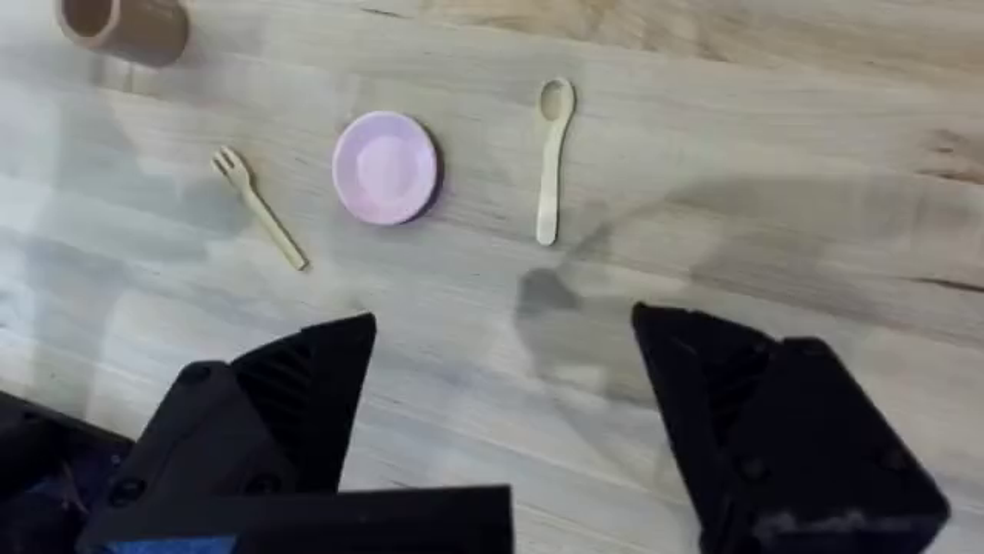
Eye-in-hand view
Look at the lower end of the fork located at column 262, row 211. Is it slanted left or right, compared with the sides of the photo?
Right
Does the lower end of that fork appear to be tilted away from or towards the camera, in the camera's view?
Towards the camera
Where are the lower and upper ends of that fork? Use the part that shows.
column 302, row 269 and column 218, row 148
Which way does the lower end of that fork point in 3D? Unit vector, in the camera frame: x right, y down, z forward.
[0.59, 0.80, -0.08]
